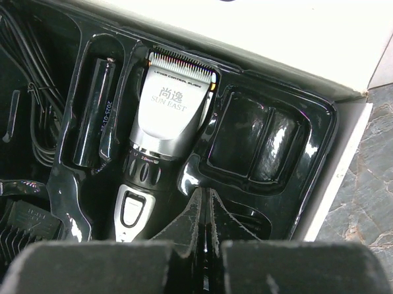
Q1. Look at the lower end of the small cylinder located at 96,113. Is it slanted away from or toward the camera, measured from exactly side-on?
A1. Away from the camera

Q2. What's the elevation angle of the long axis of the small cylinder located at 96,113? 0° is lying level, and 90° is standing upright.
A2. 0 degrees

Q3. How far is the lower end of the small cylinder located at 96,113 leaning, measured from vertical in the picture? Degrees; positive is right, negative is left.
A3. -14

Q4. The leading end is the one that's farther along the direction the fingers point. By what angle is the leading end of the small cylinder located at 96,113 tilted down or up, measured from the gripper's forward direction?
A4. 53 degrees up

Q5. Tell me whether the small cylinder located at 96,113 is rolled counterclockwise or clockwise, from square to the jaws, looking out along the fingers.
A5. Clockwise

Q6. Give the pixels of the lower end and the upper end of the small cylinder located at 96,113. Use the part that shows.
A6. 83,166 and 109,58

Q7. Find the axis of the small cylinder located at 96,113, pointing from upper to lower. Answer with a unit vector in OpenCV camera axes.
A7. [-0.31, 0.94, 0.17]

